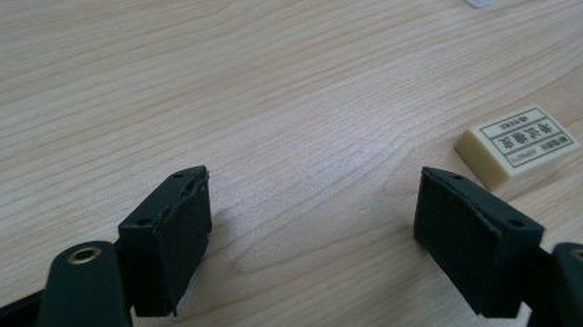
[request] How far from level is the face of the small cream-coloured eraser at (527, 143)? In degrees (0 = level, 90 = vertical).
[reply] 1°
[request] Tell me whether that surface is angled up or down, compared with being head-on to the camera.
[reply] up
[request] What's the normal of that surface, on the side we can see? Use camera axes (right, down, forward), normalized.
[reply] x=0.03, y=-0.47, z=-0.88
